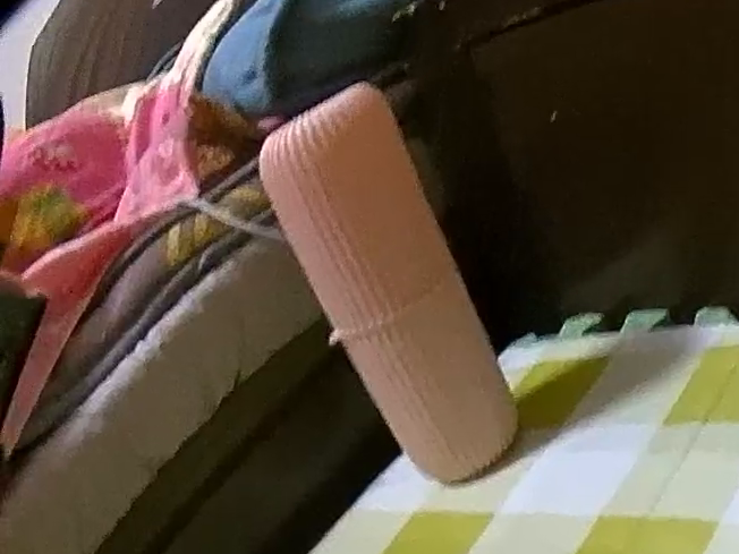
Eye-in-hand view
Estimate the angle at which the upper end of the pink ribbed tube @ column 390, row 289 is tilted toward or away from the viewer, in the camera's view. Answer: Toward by 16°
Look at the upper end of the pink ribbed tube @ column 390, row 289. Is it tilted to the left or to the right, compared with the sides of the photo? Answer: Left
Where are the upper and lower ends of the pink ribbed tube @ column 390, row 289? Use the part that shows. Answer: column 312, row 108 and column 482, row 470
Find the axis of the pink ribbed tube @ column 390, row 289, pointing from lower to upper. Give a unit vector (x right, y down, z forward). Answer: x=-0.47, y=-0.85, z=-0.23
